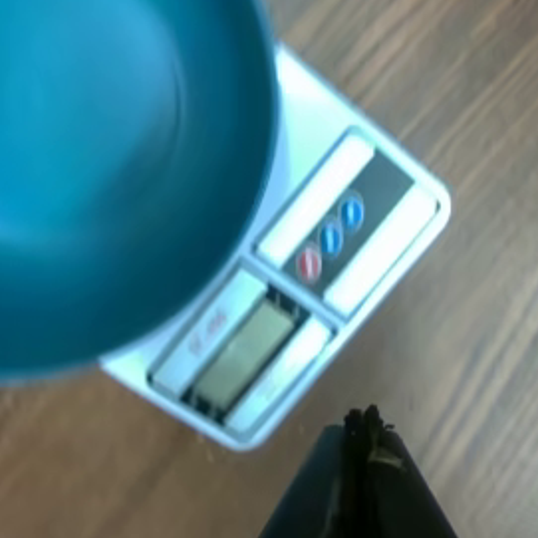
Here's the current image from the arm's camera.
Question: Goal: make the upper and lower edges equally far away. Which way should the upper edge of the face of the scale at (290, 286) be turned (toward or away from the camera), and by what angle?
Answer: turn it away from the camera by 19°

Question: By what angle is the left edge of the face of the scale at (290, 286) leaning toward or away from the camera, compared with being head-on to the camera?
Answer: toward by 6°

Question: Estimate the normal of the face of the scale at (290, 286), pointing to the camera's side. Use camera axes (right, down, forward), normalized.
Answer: x=0.06, y=0.29, z=-0.95

